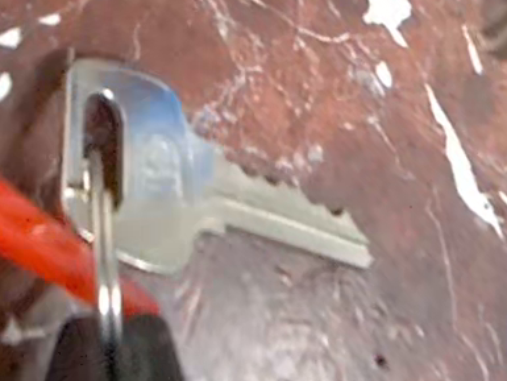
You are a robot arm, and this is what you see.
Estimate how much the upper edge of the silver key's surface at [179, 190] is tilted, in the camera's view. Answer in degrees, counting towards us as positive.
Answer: -6
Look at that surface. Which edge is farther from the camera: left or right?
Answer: right
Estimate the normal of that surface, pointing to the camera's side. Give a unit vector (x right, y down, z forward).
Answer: (0.68, -0.10, -0.72)
